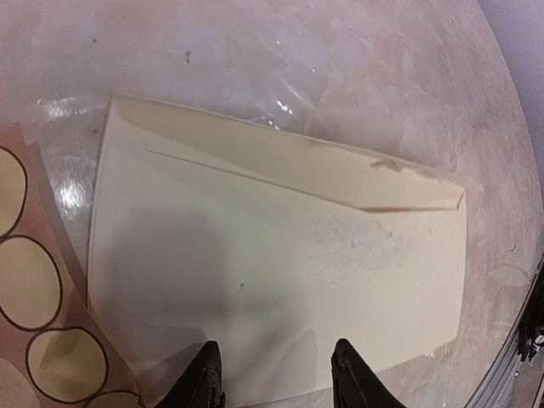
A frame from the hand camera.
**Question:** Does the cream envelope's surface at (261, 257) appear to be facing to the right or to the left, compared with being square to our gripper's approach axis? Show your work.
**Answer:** Normal (right, down, forward): (0.48, -0.10, -0.87)
Fingers: (0.00, -0.44, 0.90)
Result: To the right

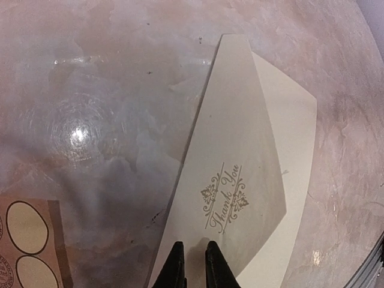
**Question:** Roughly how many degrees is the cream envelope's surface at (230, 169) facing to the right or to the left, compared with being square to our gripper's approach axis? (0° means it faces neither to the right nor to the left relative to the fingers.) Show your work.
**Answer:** Normal (right, down, forward): (0.38, -0.11, -0.92)
Fingers: (0.00, -0.44, 0.90)
Result: 26 deg to the right

